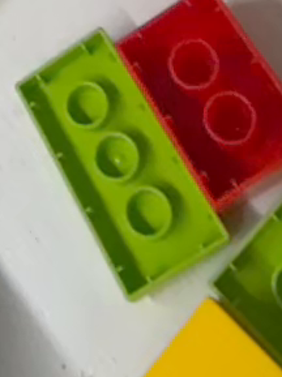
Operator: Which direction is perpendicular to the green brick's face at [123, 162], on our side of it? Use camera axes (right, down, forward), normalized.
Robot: [-0.22, -0.10, -0.97]
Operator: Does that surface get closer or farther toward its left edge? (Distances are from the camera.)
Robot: farther
